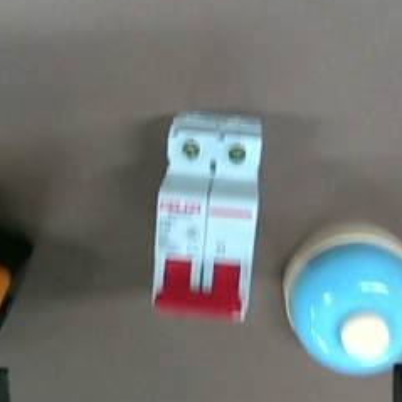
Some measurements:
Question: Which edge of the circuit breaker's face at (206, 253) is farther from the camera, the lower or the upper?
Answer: lower

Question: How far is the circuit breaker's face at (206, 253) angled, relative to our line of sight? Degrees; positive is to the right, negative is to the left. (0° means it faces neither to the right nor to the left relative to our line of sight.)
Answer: -4

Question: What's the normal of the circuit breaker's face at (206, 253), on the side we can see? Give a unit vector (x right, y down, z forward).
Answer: x=-0.08, y=0.22, z=-0.97

